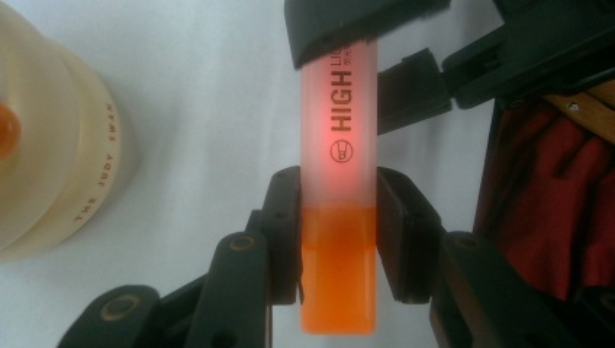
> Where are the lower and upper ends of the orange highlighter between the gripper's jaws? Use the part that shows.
(337, 335) and (340, 41)
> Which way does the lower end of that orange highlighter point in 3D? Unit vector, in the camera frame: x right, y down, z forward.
(-0.01, 1.00, -0.01)
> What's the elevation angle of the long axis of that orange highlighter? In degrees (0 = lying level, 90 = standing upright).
4°
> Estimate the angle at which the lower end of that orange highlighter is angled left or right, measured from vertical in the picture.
1° left
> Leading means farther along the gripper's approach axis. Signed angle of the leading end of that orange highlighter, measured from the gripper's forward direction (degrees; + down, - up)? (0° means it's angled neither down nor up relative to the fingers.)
-71
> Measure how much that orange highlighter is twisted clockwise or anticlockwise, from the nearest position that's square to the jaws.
0°
